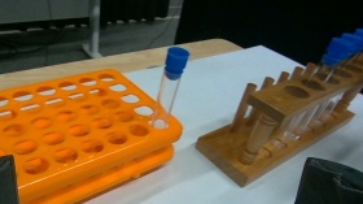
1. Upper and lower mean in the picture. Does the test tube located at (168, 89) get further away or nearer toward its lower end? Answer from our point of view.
further away
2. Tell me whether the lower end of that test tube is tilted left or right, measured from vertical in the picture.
left
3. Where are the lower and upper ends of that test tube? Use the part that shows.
(158, 128) and (179, 47)
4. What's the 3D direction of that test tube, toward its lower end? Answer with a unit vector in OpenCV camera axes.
x=-0.24, y=0.79, z=0.56
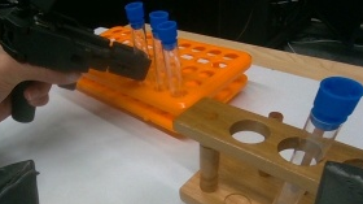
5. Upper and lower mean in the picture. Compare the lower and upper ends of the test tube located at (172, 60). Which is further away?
lower
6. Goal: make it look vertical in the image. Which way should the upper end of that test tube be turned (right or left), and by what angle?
turn it right by 8°
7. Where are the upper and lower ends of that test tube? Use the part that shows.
(166, 21) and (177, 97)
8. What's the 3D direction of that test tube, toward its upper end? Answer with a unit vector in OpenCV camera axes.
x=-0.11, y=-0.79, z=-0.60
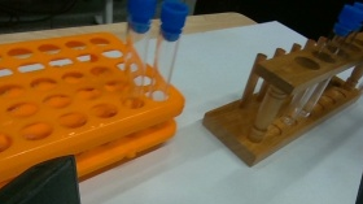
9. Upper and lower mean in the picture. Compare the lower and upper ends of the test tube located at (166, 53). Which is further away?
lower
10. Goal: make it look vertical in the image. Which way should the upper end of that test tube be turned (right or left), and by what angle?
turn it left by 11°
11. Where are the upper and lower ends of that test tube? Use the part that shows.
(176, 0) and (157, 100)
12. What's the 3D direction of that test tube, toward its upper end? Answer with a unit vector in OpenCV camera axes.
x=0.21, y=-0.75, z=-0.63
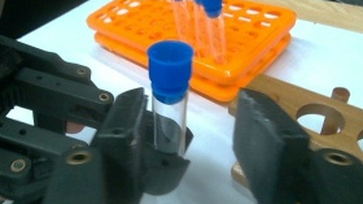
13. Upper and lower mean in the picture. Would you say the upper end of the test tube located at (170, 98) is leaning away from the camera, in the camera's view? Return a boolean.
false
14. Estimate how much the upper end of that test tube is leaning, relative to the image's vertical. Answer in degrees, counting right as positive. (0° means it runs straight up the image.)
0
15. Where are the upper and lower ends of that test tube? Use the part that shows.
(169, 40) and (170, 155)
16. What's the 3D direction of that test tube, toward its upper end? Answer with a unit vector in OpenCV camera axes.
x=0.02, y=-0.79, z=-0.62
